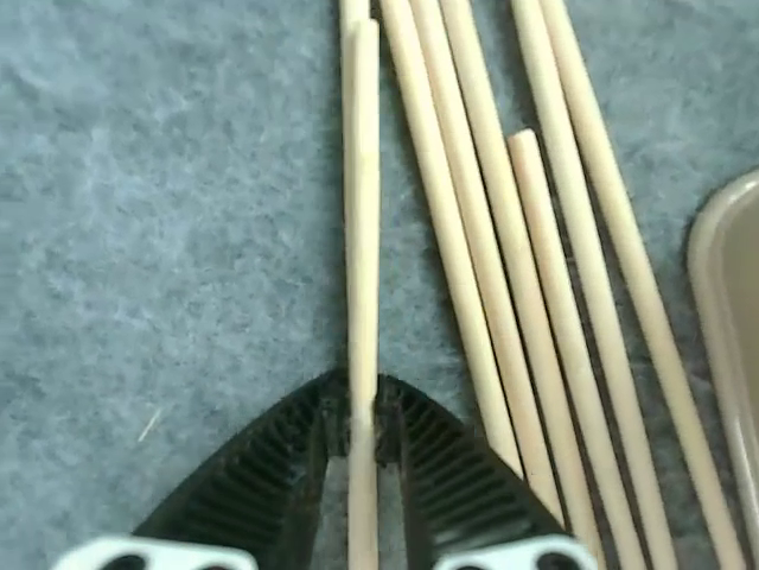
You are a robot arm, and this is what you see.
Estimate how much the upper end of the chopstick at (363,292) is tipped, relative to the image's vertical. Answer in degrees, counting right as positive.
1
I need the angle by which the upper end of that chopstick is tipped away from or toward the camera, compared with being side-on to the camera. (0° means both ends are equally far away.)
toward the camera by 7 degrees
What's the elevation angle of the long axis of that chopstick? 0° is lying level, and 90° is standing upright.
3 degrees
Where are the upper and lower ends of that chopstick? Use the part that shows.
(367,19) and (358,569)
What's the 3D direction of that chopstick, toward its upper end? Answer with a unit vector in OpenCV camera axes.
[0.02, -1.00, -0.09]
